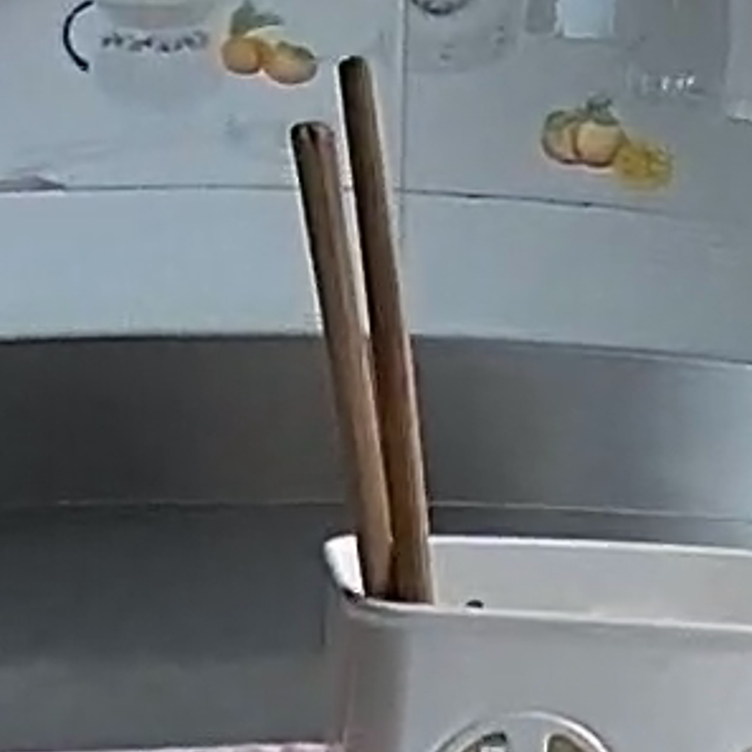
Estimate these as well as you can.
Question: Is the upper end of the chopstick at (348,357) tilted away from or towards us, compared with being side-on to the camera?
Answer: towards us

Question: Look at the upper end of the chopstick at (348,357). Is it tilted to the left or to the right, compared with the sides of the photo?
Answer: to the left

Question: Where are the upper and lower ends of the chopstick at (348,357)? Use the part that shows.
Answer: (310,121) and (382,596)

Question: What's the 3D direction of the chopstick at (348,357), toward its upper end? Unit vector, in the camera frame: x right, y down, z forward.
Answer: (-0.11, -0.89, -0.45)

